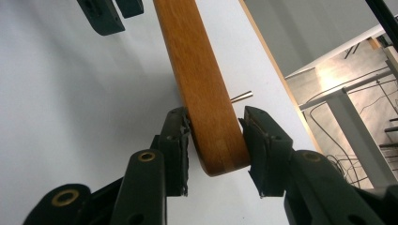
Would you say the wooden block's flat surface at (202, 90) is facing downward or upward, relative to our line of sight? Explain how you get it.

Normal (right, down, forward): [0.00, -0.22, -0.98]
Result: up

